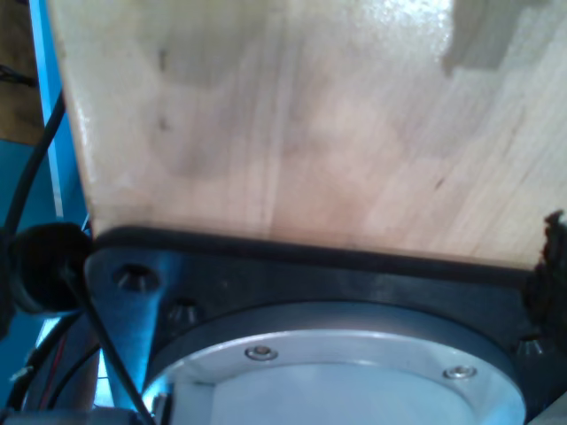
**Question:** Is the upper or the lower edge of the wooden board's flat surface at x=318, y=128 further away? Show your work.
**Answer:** Normal (right, down, forward): [-0.02, 0.71, -0.70]
Result: Lower.

